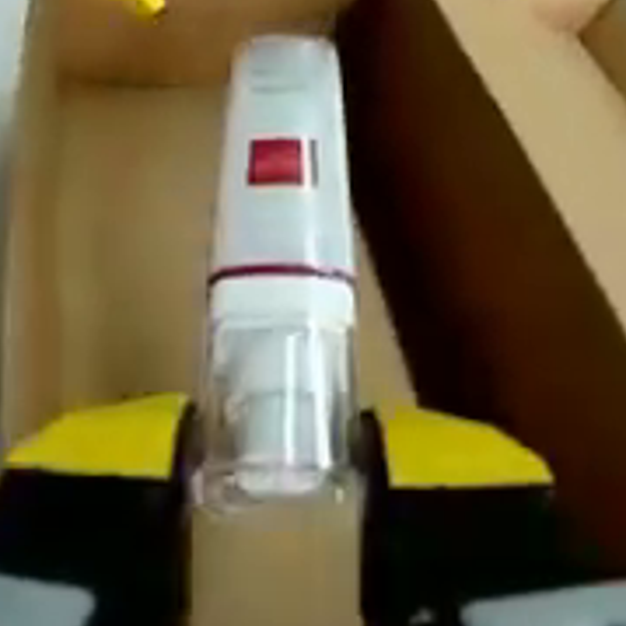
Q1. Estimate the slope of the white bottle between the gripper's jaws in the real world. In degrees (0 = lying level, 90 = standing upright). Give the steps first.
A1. Ends: lower (281, 509); upper (286, 36)
Axis, upper to lower (right, down, forward): [0.02, 0.87, -0.50]
Up: [0.13, -0.52, -0.84]
Result: 2 degrees

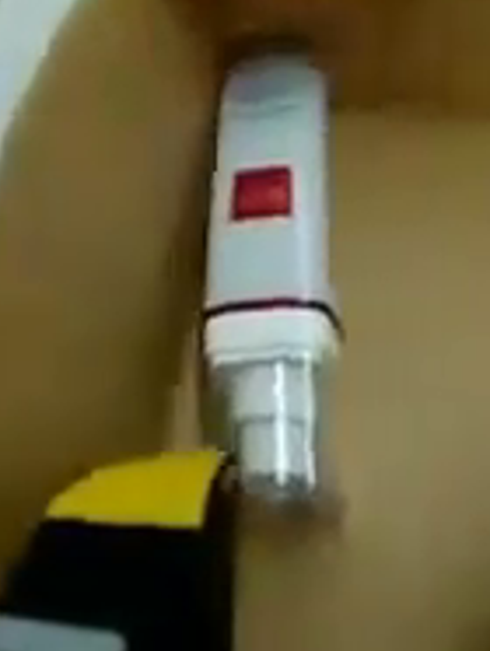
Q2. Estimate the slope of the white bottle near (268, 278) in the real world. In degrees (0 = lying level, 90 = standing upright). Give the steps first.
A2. Ends: upper (275, 53); lower (271, 502)
Axis, lower to upper (right, down, forward): [0.03, -0.91, 0.42]
Up: [-0.24, -0.46, -0.86]
Result: 3 degrees

